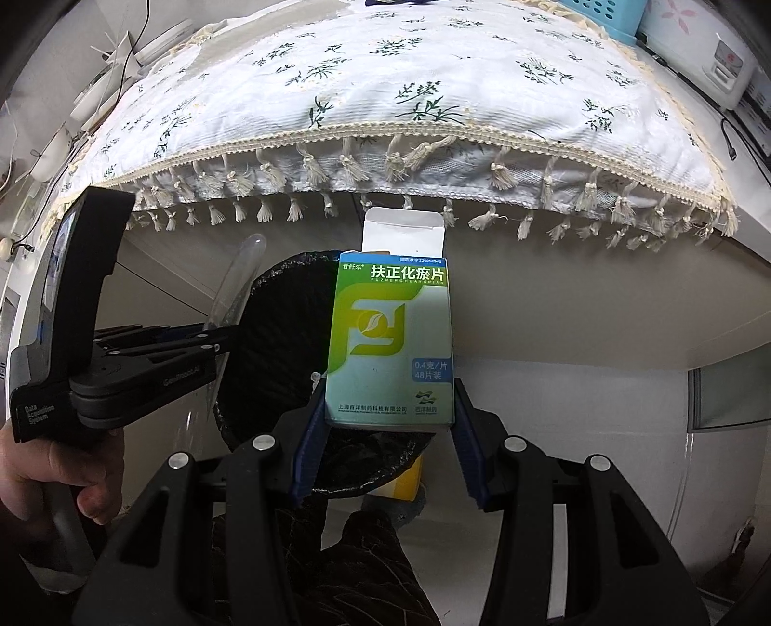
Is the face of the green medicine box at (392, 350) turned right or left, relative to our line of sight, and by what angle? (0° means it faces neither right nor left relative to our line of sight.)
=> Right by 1°.
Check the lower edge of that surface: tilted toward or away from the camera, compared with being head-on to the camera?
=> Toward.
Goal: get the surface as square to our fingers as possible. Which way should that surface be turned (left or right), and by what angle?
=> Turn it left by 1°.
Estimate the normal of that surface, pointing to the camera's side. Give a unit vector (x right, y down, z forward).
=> x=-0.01, y=-0.44, z=-0.90
